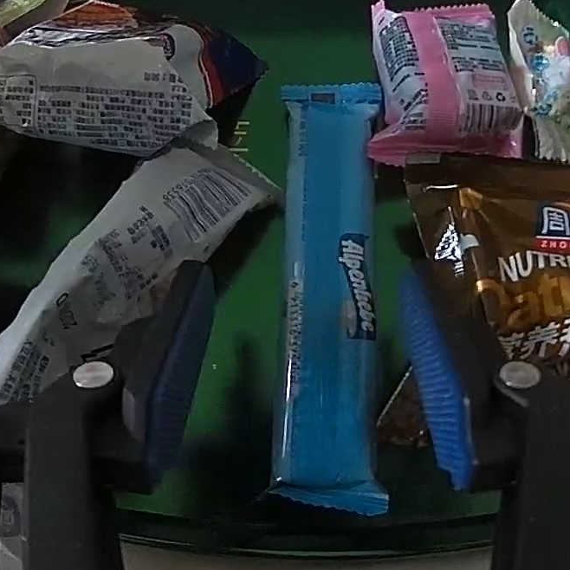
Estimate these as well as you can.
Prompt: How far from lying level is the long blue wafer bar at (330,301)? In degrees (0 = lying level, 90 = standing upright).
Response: 0 deg

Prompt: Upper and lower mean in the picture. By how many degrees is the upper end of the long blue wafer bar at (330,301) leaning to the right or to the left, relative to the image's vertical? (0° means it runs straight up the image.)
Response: 1 deg right

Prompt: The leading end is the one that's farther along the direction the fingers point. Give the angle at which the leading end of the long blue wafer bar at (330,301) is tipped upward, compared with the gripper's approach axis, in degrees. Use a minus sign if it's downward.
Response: 42

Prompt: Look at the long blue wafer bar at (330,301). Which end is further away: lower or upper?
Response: upper

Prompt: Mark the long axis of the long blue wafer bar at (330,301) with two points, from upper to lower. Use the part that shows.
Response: (333,82) and (323,517)

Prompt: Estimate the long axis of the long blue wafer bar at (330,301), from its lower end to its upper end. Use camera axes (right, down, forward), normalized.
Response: (0.05, -0.96, 0.29)

